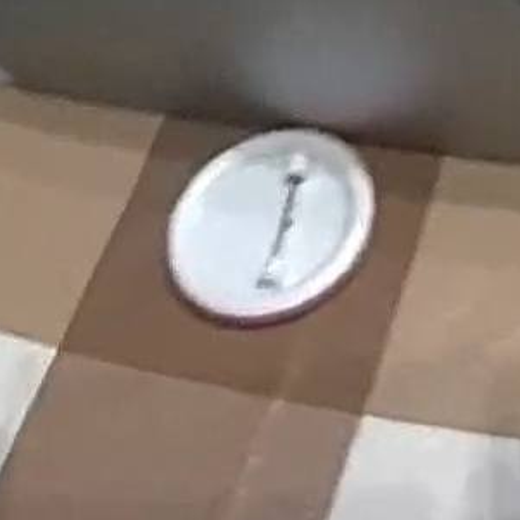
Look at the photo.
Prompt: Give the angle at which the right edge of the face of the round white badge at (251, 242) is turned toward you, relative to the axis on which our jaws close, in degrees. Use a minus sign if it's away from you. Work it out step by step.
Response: Normal (right, down, forward): (-0.36, -0.49, -0.79)
Line between the fingertips: (1.00, 0.00, 0.00)
Result: 21

